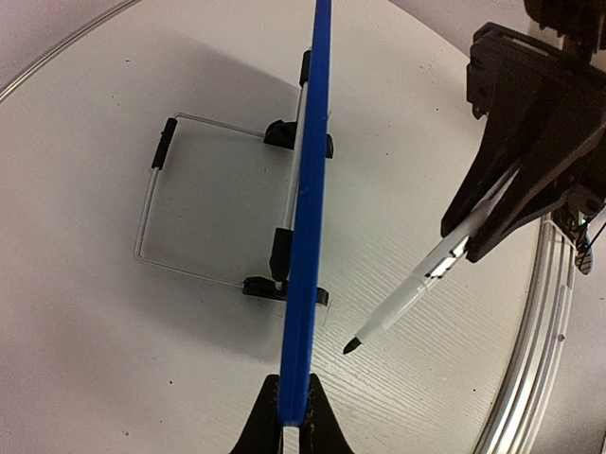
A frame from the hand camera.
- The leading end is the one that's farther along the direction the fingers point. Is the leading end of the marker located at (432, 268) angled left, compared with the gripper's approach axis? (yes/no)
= no
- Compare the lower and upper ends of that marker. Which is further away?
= upper
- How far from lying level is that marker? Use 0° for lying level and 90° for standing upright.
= 17°
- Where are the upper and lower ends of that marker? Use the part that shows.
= (512, 172) and (344, 354)
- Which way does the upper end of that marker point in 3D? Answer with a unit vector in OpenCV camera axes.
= [0.74, -0.66, 0.13]
